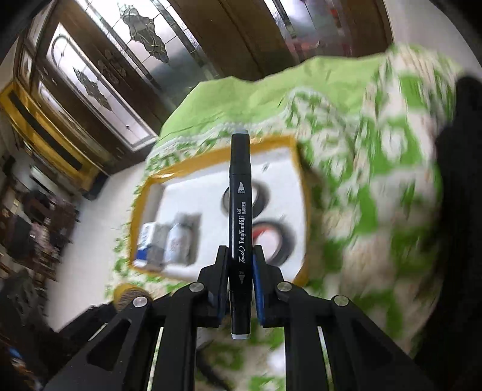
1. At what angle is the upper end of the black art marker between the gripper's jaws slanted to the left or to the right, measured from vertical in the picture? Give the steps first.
Ends: upper x=240, y=130; lower x=241, y=339
Result: 0 degrees.
